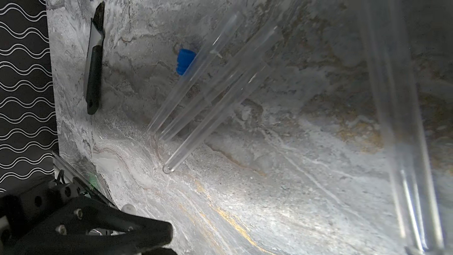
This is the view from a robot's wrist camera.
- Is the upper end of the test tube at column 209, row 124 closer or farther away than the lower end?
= closer
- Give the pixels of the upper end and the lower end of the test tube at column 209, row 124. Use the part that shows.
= column 265, row 63 and column 164, row 172
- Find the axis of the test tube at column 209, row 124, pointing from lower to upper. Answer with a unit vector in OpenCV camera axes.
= x=0.66, y=-0.62, z=-0.43
